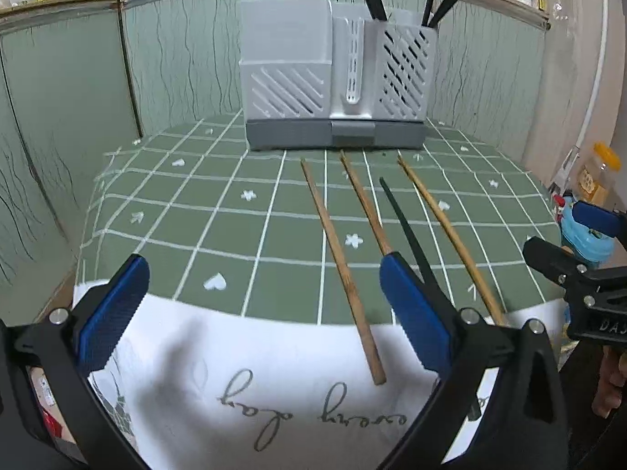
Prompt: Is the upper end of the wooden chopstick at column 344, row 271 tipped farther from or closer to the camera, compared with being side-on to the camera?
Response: Farther from the camera.

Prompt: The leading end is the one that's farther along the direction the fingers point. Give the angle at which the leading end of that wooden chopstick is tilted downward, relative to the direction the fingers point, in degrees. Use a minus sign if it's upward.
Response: -18

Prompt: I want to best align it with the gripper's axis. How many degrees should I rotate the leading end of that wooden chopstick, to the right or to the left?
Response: Turn it 4° to the right.

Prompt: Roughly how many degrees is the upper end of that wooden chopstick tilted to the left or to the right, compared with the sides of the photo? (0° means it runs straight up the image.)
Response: 19° to the left.

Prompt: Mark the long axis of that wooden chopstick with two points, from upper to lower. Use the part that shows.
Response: column 301, row 158 and column 380, row 384

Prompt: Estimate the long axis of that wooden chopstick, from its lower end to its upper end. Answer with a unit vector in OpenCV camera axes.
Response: x=-0.22, y=-0.70, z=0.68

